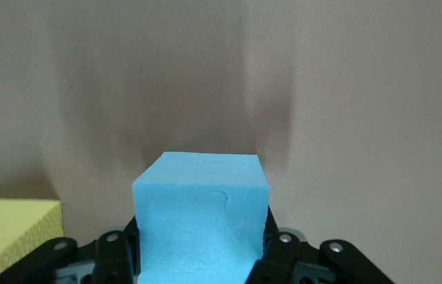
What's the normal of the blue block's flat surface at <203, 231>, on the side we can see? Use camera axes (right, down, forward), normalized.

[0.01, 0.27, -0.96]

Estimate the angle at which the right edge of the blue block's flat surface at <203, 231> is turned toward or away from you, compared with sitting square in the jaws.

Away from me by 1 deg.

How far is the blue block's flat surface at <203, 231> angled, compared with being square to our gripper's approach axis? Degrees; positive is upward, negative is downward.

-6

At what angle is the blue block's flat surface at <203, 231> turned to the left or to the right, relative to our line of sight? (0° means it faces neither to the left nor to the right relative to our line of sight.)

To the left by 3 deg.

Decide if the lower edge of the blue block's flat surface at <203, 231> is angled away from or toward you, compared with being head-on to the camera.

Away from me.

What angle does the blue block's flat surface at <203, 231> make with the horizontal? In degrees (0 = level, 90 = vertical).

1 deg.

